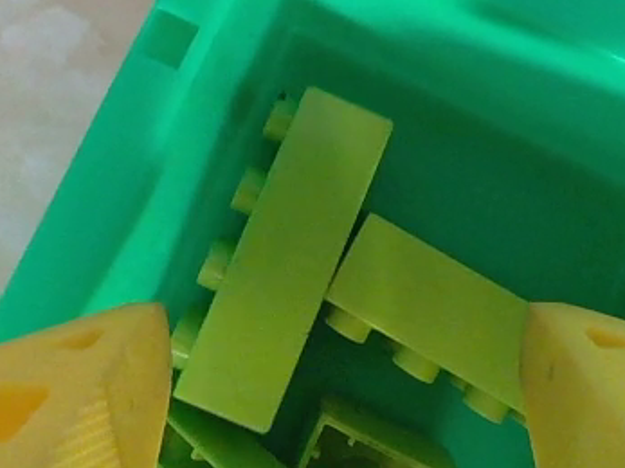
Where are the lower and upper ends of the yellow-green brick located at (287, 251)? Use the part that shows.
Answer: (218, 416) and (350, 103)
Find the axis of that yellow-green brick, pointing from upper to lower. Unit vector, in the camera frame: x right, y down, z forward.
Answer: (-0.39, 0.92, 0.05)
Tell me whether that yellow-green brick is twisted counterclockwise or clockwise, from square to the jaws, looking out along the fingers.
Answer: clockwise
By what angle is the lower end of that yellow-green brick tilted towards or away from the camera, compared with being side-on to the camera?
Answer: away from the camera by 5 degrees
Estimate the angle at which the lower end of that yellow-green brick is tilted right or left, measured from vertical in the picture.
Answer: left by 23 degrees
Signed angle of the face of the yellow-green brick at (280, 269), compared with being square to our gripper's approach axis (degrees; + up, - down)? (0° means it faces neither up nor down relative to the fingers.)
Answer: 36
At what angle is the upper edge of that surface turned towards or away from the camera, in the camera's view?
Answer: towards the camera by 6 degrees
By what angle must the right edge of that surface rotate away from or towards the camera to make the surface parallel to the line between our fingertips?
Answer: turn it towards the camera by 1 degree
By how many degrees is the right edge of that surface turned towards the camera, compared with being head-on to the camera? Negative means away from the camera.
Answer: 3
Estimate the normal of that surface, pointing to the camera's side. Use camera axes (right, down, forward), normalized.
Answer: (-0.02, 0.05, -1.00)
